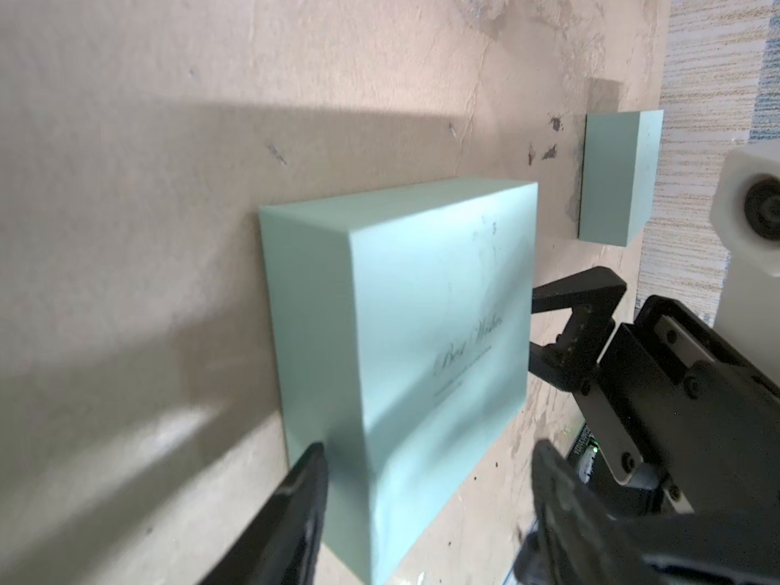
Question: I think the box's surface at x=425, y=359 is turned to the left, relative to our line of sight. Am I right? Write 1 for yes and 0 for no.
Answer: 0

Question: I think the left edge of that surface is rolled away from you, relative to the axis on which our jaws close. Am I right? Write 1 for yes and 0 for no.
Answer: 0

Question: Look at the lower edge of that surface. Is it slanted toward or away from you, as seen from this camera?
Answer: Away.

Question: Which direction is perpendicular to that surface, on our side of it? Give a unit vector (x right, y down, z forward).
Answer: [0.70, 0.21, -0.68]

